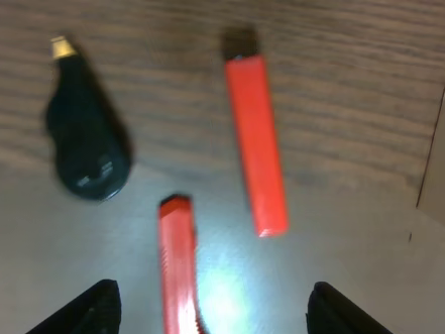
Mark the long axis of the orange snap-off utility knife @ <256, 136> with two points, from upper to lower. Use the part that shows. <239, 30> and <272, 236>
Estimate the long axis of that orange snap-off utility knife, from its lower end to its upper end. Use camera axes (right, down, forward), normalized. (-0.17, -0.98, -0.10)
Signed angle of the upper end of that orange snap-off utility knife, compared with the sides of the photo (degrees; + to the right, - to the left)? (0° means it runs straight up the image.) -9
